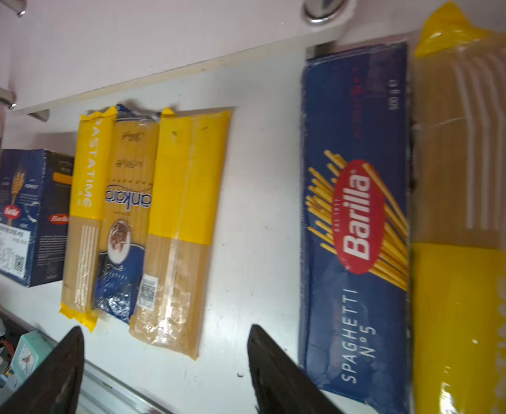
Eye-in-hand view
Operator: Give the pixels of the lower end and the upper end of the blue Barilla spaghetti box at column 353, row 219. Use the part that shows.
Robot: column 351, row 401 and column 356, row 44
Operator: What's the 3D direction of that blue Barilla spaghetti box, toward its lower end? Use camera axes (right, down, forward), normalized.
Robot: (-0.03, 1.00, -0.06)
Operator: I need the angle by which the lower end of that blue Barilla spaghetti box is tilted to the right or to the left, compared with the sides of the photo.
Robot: to the left by 1°
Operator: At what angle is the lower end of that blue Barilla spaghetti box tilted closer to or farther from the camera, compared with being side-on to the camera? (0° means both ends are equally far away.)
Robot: closer to the camera by 2°
